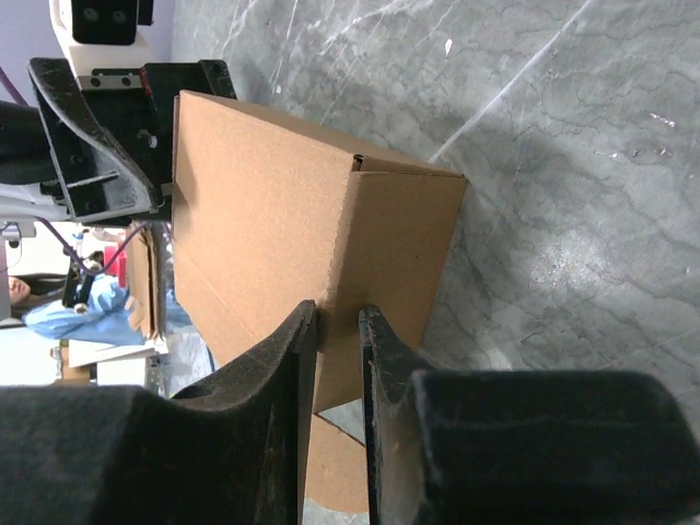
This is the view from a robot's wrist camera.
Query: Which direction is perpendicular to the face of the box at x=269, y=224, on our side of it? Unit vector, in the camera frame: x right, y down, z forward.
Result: [-0.80, 0.09, -0.60]
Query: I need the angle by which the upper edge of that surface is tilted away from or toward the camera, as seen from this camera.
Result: Toward by 6 deg.
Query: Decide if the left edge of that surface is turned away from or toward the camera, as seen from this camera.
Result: Away.
